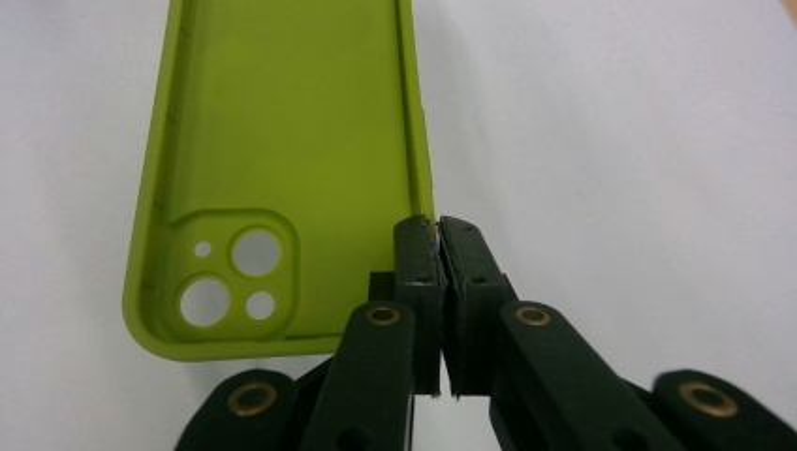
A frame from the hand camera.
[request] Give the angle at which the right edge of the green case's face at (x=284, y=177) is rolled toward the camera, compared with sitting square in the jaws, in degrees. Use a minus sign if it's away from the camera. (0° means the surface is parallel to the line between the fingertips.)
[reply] -7
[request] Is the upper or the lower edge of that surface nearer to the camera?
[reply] lower
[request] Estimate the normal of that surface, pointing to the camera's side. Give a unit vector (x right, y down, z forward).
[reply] (0.12, -0.31, -0.94)
